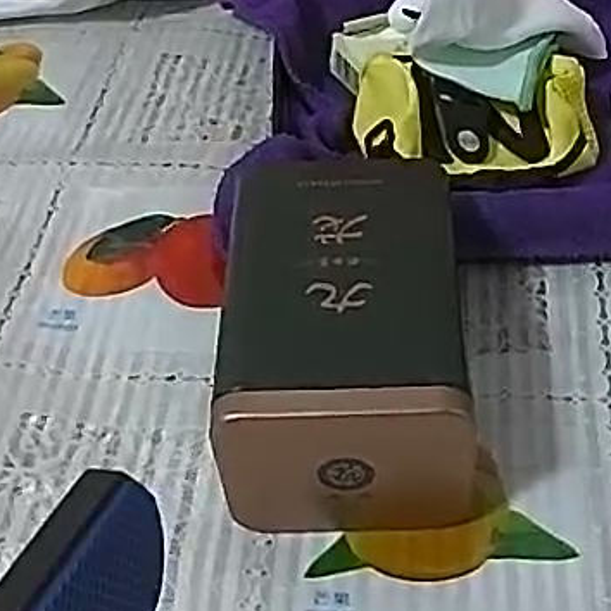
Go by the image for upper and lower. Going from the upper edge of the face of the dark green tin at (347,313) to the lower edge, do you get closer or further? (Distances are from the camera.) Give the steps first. Normal (right, down, forward): [-0.08, -0.69, -0.72]
Result: Closer
